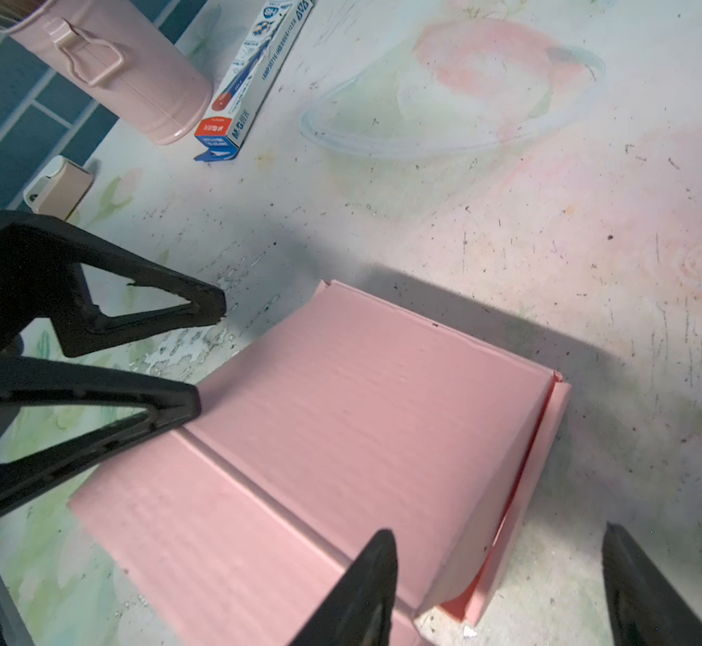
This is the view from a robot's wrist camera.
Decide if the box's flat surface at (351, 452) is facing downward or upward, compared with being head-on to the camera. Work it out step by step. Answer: Normal (right, down, forward): [-0.29, -0.72, -0.63]
Result: Up
